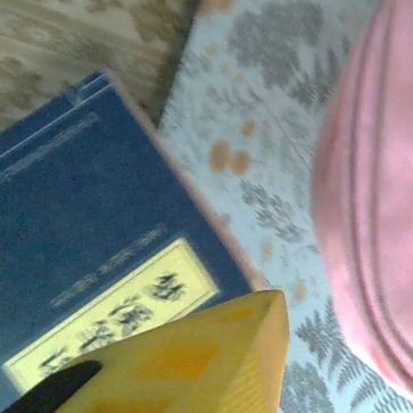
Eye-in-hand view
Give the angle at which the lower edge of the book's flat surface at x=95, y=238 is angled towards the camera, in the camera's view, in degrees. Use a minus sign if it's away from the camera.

-7

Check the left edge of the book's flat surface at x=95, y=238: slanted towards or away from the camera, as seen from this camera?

Away from the camera.

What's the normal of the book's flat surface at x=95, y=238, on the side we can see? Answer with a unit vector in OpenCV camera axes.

[-0.24, 0.06, -0.97]

